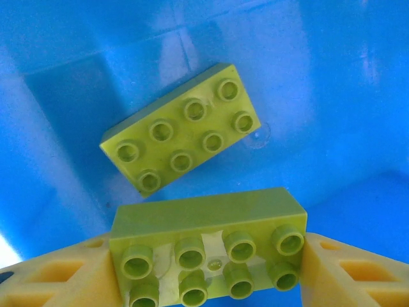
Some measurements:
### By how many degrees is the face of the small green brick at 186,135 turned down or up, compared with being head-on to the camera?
Down by 14 degrees.

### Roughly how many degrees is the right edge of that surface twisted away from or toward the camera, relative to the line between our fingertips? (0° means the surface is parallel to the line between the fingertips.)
Away by 15 degrees.

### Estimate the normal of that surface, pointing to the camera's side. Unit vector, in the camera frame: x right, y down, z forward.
(0.23, 0.31, -0.92)

